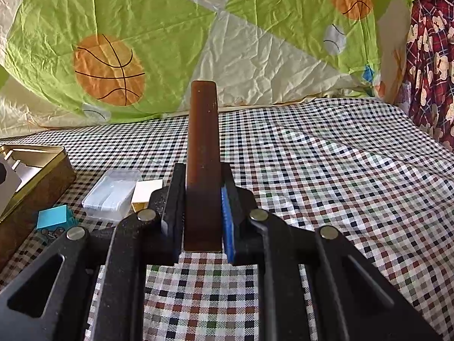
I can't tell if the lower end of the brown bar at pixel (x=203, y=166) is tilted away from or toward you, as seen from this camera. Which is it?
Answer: Toward me
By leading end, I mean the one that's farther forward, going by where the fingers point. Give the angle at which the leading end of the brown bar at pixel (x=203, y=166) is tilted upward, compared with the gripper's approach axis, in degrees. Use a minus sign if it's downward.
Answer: 37
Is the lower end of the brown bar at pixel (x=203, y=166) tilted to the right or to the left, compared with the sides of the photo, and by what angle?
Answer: To the left by 1°
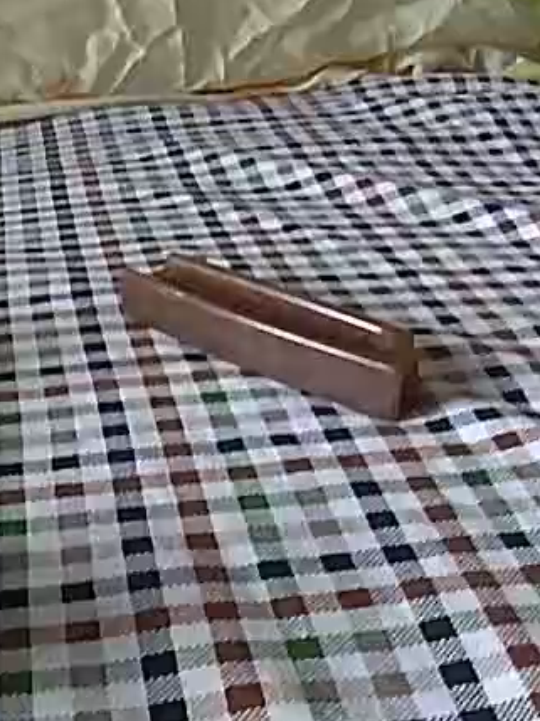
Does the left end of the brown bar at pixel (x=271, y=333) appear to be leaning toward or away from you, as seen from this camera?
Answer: Away from me
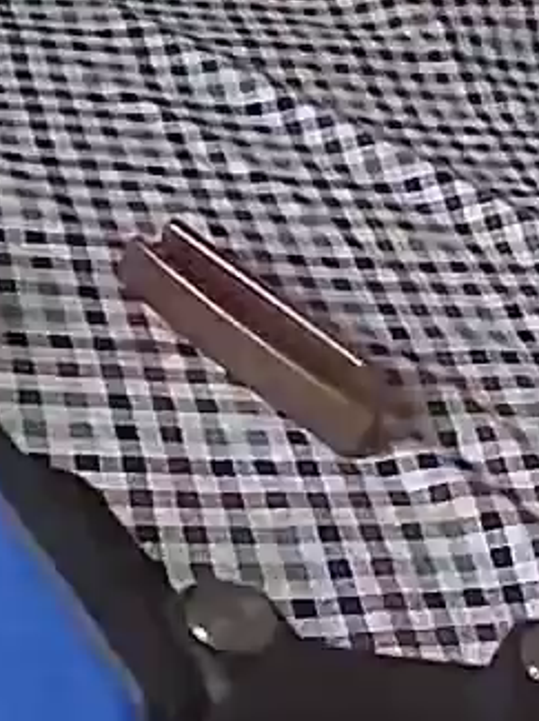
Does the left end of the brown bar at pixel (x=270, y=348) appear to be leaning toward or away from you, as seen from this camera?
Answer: Away from me
